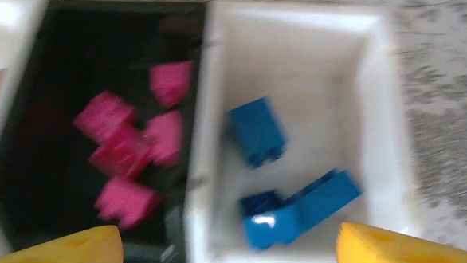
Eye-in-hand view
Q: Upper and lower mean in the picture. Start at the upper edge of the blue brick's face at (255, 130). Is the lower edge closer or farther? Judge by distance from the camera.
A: Closer
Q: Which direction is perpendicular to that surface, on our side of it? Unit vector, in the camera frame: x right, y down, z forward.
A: x=0.02, y=-0.32, z=-0.95
